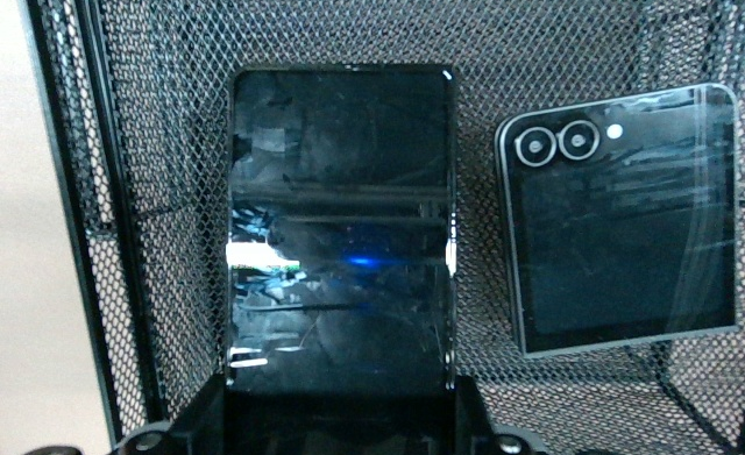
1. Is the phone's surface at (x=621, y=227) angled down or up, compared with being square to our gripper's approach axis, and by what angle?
5° down
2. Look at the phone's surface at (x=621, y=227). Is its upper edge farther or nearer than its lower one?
Nearer
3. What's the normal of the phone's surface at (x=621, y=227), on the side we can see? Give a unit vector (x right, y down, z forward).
[-0.06, 0.19, -0.98]
